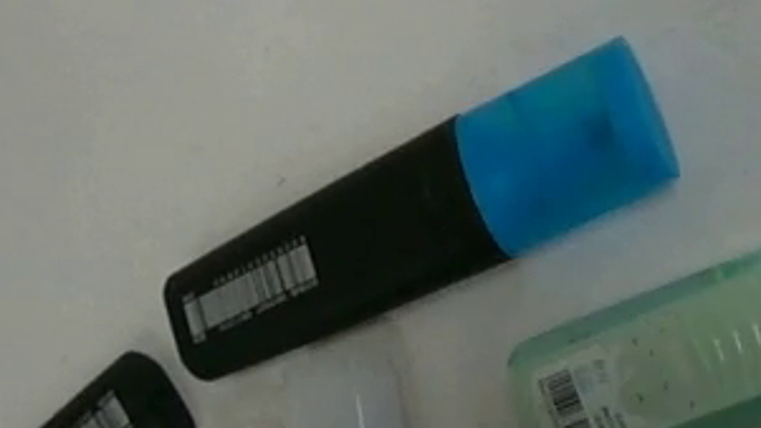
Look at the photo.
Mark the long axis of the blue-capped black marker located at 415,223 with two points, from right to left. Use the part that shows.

657,107 and 172,340

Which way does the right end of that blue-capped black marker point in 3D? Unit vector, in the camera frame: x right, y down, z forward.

(0.80, -0.40, -0.45)

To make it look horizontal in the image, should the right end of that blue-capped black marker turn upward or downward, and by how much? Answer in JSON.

{"turn": "down", "degrees": 26}

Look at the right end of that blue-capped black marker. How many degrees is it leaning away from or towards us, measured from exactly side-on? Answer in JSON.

{"direction": "towards", "degrees": 27}

